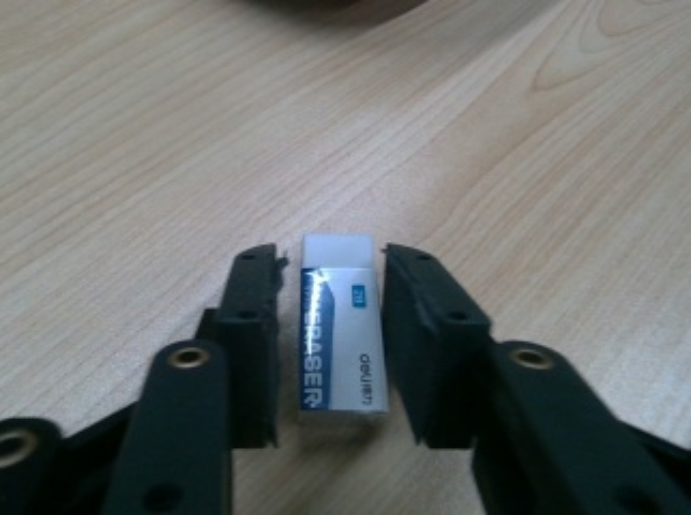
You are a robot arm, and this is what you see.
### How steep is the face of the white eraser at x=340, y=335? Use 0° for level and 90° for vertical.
5 degrees

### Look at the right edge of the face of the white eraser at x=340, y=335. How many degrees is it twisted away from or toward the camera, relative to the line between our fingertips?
3 degrees away

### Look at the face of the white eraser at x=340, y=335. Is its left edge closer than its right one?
yep

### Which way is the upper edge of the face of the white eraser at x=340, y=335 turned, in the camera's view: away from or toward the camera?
away

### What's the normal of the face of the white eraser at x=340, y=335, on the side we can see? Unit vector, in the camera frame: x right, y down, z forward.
[0.16, -0.56, -0.81]

